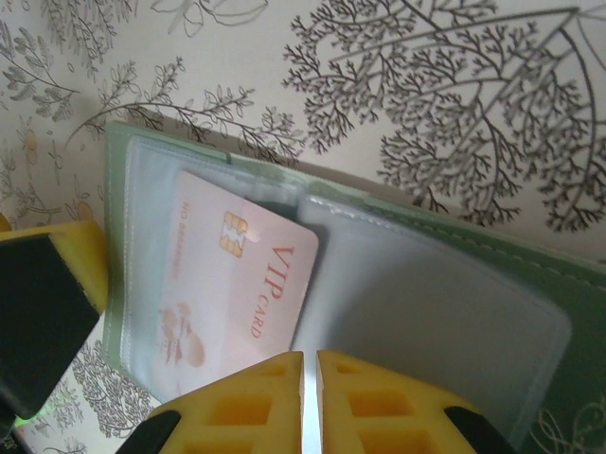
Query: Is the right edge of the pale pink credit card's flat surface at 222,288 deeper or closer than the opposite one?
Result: closer
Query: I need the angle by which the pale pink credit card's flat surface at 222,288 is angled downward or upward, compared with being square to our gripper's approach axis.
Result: up by 16°
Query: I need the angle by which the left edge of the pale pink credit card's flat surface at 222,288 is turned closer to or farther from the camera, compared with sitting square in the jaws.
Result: farther by 33°
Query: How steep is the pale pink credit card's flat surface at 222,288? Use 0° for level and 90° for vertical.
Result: 0°
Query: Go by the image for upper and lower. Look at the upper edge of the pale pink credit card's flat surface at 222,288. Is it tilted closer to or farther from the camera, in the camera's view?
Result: closer
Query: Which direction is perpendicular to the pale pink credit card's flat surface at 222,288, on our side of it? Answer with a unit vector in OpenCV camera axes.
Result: (-0.54, 0.14, -0.83)
